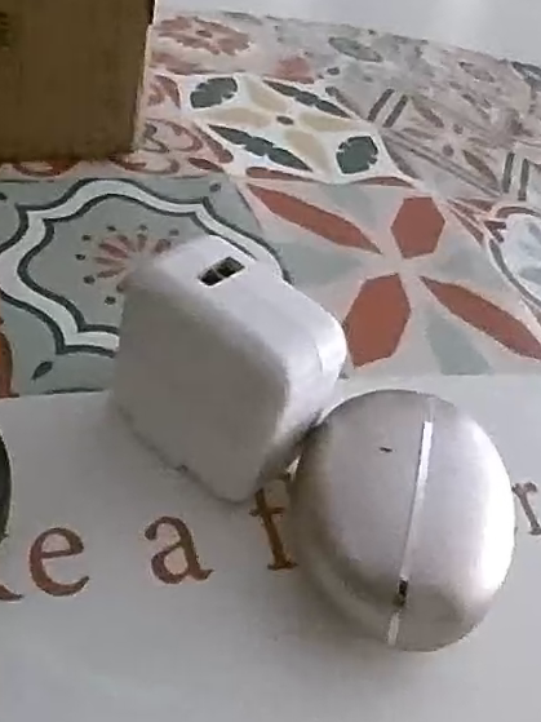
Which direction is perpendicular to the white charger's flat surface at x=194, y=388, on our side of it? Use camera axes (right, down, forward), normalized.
(-0.56, 0.39, -0.73)
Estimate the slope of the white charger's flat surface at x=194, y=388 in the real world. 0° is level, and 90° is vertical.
87°
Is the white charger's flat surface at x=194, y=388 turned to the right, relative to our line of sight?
No
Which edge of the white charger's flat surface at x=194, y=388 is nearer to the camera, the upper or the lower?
The upper edge
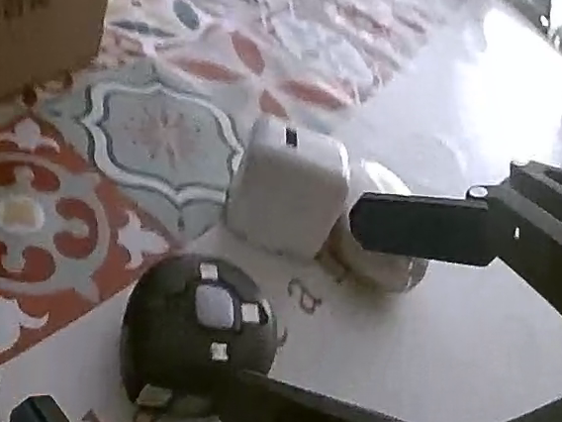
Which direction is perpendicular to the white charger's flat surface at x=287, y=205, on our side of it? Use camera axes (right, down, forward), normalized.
(0.01, 0.63, -0.77)
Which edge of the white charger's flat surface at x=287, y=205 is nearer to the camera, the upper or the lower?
The upper edge
